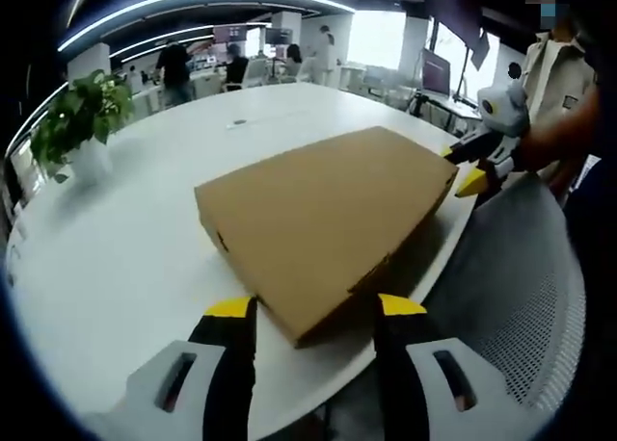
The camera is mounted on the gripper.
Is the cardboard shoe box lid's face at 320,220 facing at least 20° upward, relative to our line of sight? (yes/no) yes
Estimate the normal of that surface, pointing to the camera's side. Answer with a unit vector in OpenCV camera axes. x=0.06, y=-0.65, z=-0.76
